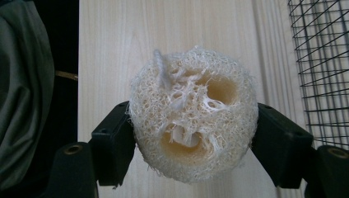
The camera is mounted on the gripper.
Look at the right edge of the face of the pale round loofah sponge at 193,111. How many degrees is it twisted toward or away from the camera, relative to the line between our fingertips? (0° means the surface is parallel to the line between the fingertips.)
toward the camera by 1°
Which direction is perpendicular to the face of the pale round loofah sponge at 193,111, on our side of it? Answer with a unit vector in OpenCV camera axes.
[0.00, -0.03, -1.00]
